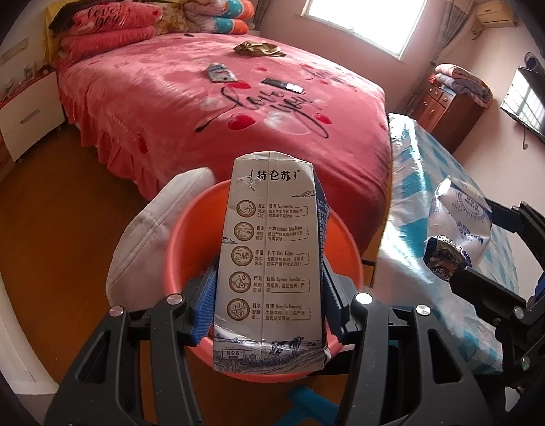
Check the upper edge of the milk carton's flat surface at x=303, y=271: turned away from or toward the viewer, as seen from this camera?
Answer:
away from the viewer
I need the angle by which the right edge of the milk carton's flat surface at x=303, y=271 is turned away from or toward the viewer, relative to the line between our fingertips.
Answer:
2° toward the viewer
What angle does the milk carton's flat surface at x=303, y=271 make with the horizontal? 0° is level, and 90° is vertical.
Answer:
17°
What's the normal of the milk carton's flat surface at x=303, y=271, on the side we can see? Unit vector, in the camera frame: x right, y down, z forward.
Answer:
[-0.01, -0.48, -0.88]
